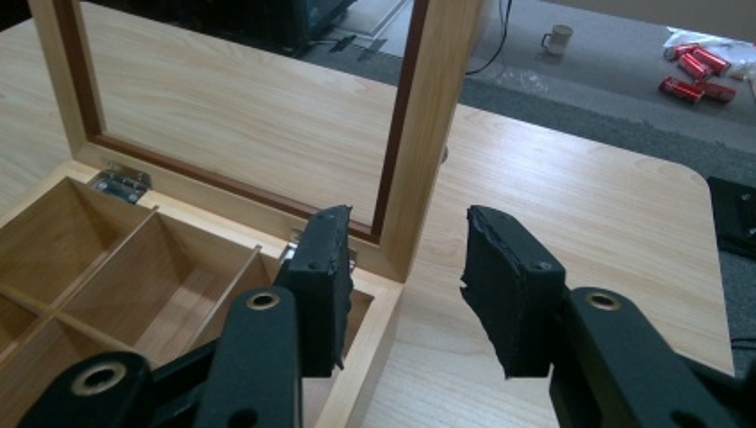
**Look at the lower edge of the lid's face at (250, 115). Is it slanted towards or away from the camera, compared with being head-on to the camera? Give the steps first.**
Normal (right, down, forward): (0.03, -0.62, -0.79)
Result: Towards.

